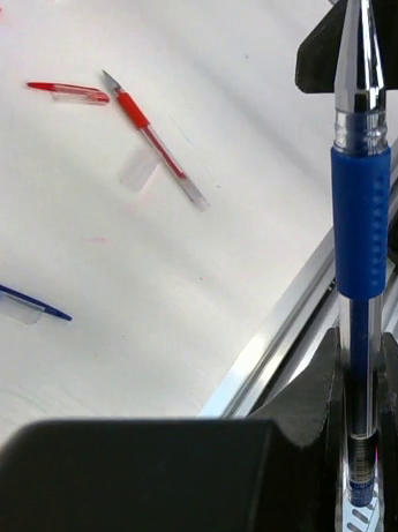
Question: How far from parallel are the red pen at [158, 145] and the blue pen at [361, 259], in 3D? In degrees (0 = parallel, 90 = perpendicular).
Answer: 43°

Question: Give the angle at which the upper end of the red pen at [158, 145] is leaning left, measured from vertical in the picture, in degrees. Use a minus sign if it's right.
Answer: 36

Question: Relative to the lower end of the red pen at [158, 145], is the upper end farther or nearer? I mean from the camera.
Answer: Farther

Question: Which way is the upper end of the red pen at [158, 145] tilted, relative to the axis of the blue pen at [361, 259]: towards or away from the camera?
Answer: Away

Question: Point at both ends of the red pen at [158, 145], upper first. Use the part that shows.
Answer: [103, 71] and [205, 209]

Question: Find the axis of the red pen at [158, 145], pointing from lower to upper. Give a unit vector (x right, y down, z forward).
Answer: (-0.58, -0.81, 0.09)

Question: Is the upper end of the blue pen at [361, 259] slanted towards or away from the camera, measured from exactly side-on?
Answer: Towards

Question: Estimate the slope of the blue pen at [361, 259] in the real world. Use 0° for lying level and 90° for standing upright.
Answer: 45°

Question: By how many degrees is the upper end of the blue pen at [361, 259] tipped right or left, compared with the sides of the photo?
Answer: 0°

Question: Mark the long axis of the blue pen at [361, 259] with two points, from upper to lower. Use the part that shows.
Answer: [363, 0] and [359, 506]

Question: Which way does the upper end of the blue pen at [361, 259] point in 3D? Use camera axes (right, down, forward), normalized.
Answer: (-0.19, -0.83, -0.52)

